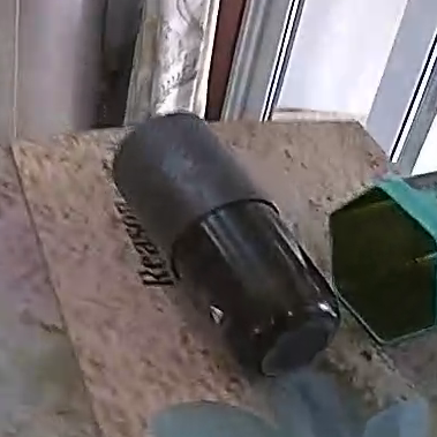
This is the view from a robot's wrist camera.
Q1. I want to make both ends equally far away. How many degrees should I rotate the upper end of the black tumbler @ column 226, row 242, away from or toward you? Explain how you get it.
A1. Ends: upper column 146, row 119; lower column 302, row 367
Axis, lower to upper (right, down, forward): (-0.44, -0.71, 0.55)
Result: turn it toward me by 33 degrees

